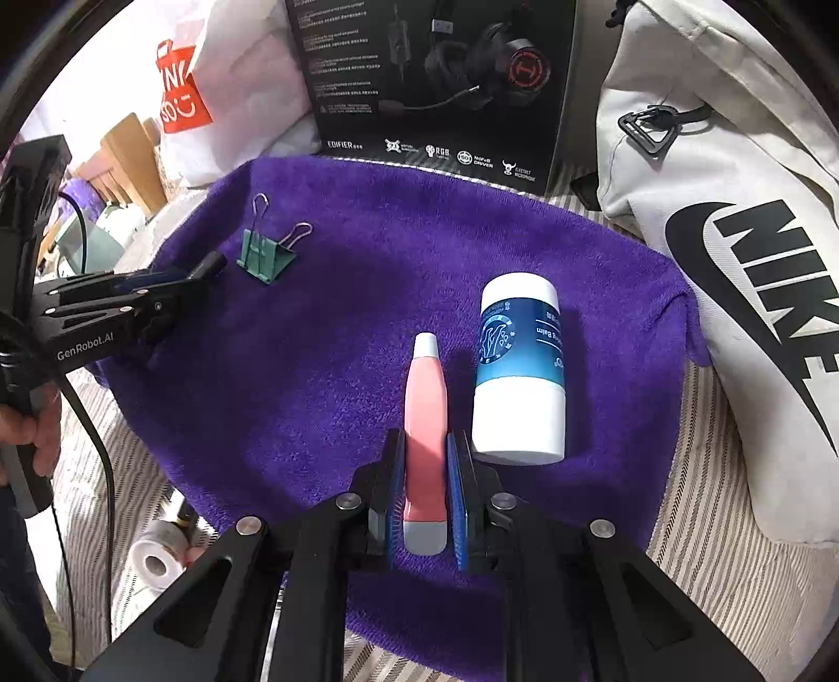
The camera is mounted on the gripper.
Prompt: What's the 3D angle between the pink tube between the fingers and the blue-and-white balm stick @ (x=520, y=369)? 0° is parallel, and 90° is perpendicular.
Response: 8°.

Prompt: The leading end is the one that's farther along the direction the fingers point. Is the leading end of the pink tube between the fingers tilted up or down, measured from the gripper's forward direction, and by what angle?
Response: 55° up.

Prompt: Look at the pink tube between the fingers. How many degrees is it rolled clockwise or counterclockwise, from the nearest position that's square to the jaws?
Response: 1° clockwise.

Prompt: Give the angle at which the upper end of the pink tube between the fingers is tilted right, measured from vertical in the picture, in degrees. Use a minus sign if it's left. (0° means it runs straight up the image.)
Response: 1

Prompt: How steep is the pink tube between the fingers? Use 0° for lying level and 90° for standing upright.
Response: 5°.

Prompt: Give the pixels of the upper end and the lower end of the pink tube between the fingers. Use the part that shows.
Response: (x=426, y=333) and (x=424, y=555)

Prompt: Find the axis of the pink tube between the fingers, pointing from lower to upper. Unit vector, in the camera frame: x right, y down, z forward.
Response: (0.02, -0.92, 0.39)

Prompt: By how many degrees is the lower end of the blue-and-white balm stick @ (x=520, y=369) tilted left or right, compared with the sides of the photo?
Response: 1° left.

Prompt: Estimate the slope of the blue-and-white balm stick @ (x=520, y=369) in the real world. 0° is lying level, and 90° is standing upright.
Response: 1°.

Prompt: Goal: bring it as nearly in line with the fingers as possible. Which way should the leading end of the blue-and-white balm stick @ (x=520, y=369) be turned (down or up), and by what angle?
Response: Turn it 51° down.

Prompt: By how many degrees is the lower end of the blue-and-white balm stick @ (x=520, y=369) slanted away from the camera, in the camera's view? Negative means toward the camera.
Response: -26

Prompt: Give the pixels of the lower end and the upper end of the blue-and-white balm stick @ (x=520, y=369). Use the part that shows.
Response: (x=516, y=465) and (x=519, y=272)

